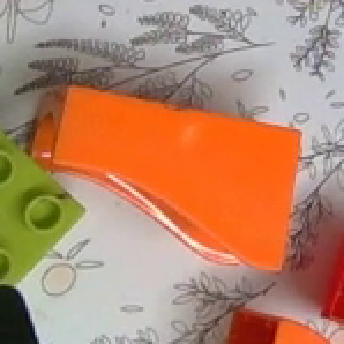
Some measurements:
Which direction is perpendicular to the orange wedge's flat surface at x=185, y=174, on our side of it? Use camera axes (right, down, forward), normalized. x=0.31, y=-0.01, z=-0.95
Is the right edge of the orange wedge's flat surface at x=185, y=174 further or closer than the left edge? Further
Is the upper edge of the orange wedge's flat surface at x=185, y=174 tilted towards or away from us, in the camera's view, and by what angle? 0°
